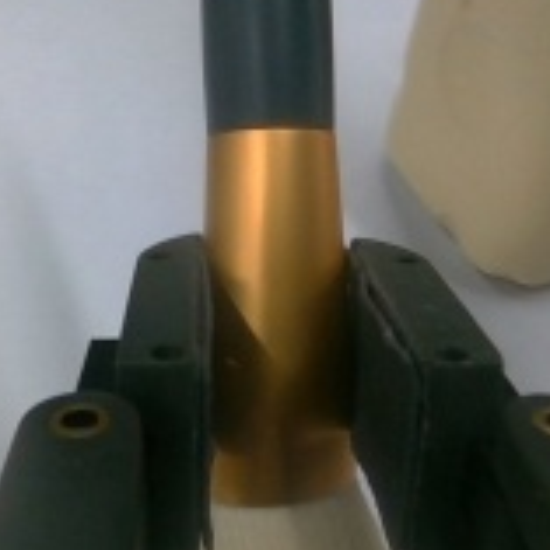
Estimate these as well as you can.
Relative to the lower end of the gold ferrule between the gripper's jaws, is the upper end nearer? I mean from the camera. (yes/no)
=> Yes
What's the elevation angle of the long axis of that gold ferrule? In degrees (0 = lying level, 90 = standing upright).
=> 45°
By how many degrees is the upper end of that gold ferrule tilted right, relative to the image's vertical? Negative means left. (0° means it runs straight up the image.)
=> -1
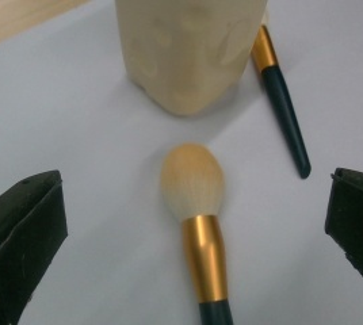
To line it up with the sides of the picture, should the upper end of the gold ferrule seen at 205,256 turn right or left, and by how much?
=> Turn it right by 11°
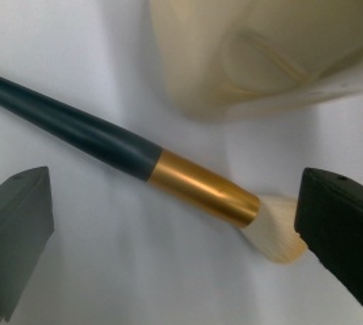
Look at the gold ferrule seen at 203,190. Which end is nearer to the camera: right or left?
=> Left
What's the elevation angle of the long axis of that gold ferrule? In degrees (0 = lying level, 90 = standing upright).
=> 7°
